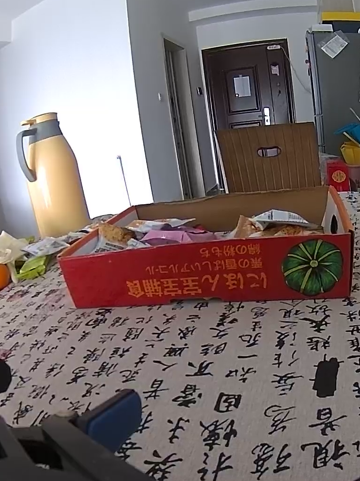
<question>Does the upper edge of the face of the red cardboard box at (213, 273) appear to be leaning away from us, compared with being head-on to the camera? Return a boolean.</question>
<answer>false</answer>
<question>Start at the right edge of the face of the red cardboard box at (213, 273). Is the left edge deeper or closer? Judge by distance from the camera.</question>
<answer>deeper</answer>
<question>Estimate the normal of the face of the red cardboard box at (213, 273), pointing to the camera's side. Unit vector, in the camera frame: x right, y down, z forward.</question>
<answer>[-0.29, 0.40, -0.87]</answer>
